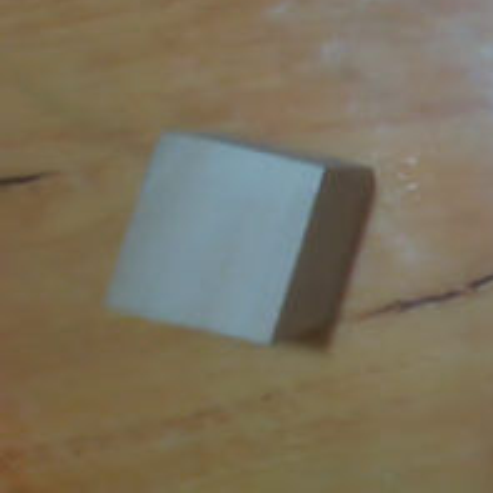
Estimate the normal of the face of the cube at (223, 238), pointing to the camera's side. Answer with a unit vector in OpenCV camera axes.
[-0.40, 0.07, -0.92]
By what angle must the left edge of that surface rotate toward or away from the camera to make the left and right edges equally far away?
Turn it toward the camera by 24°.
